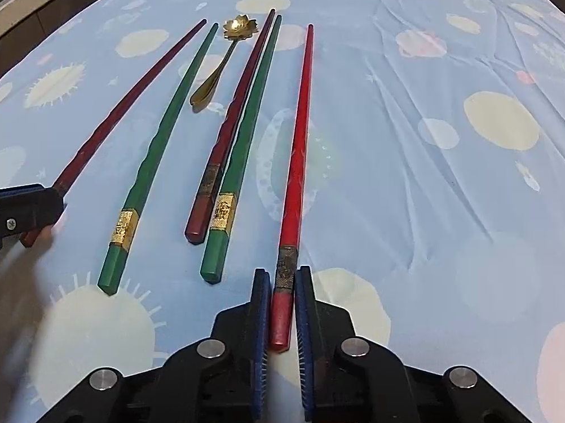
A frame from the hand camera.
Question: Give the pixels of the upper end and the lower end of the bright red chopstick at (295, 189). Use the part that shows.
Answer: (311, 24) and (277, 353)

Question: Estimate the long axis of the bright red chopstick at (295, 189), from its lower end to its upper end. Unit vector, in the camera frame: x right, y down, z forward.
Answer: (0.10, -0.80, 0.59)

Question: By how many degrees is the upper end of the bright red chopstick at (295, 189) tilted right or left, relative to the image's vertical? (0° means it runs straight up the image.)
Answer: right by 6°

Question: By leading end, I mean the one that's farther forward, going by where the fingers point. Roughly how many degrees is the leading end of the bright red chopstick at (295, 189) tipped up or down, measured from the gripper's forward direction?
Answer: up by 36°

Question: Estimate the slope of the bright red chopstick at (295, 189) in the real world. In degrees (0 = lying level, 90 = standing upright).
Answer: 1°

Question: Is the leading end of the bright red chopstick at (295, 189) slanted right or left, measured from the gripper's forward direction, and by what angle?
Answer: right by 7°

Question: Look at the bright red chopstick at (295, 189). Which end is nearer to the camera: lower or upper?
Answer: the lower end

